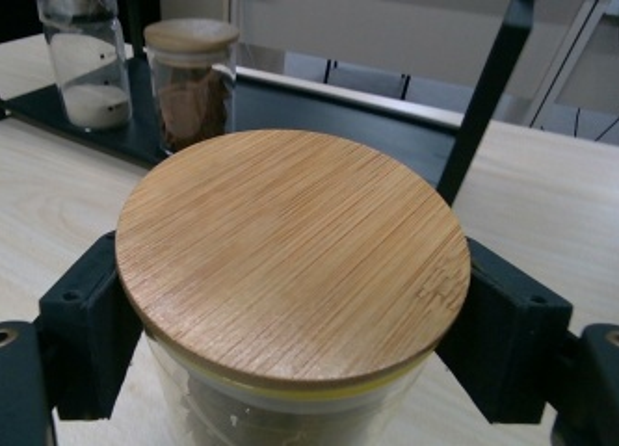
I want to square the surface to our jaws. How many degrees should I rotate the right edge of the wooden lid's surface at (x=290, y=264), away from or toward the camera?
Turn it toward the camera by 1 deg
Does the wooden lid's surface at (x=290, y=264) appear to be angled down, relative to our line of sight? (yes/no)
No
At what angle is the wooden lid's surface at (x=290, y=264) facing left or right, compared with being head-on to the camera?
Right by 8 deg
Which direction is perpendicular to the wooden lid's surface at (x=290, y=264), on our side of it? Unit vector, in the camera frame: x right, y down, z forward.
(0.13, -0.72, -0.68)
